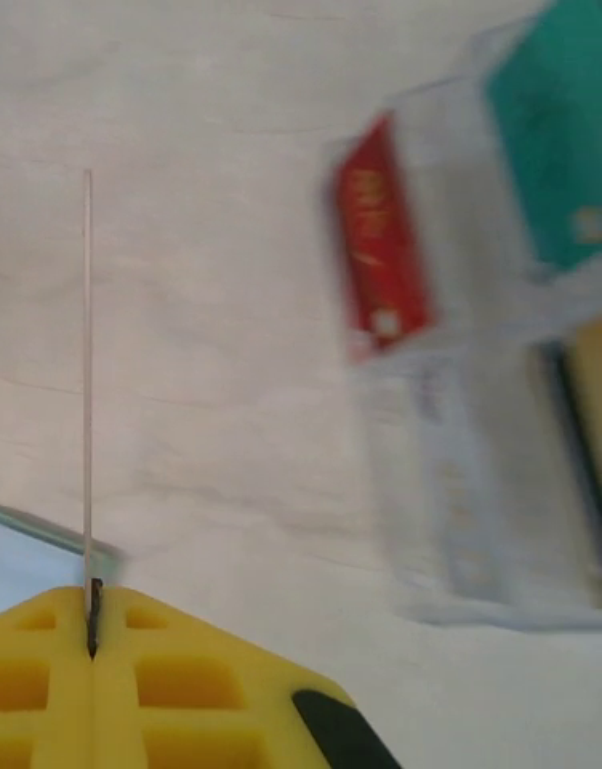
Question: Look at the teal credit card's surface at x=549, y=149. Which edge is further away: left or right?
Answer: Left.

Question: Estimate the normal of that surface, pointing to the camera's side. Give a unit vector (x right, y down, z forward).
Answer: (-0.94, 0.08, -0.33)

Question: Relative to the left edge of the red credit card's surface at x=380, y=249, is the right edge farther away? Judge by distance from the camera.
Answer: No.

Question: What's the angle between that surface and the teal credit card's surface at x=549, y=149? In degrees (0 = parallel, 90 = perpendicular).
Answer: 7 degrees.

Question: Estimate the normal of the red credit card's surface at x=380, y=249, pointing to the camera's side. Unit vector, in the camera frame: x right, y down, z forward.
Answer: (-0.90, 0.04, -0.43)

